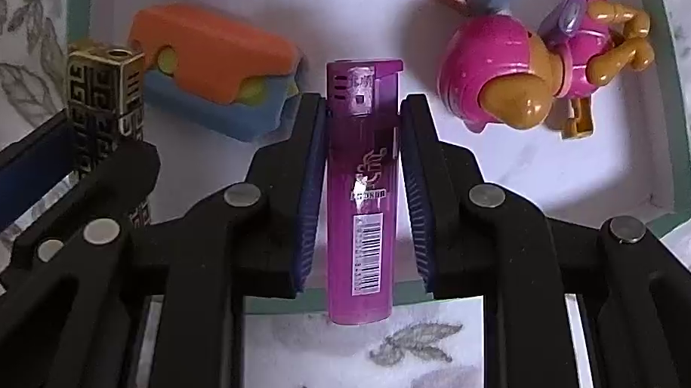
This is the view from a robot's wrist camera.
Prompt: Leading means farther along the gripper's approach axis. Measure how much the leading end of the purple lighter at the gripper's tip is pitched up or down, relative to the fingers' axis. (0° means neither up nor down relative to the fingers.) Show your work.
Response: Ends: upper 369,59; lower 355,324
Axis, lower to upper (right, down, forward): (0.04, -0.93, -0.36)
Fingers: (0.02, -0.65, 0.76)
Result: Up by 71°

